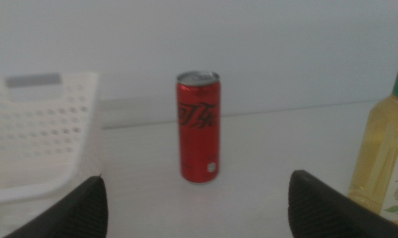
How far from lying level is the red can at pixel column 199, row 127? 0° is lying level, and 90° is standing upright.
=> 87 deg
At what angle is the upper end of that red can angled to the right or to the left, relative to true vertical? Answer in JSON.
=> {"direction": "right", "degrees": 1}
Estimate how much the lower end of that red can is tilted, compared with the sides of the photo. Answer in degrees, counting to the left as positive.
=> 0
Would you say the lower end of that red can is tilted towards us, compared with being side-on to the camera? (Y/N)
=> N
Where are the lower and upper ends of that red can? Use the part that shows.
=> column 199, row 182 and column 199, row 71
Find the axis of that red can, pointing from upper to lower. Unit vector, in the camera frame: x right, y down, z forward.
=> x=0.00, y=0.91, z=0.41
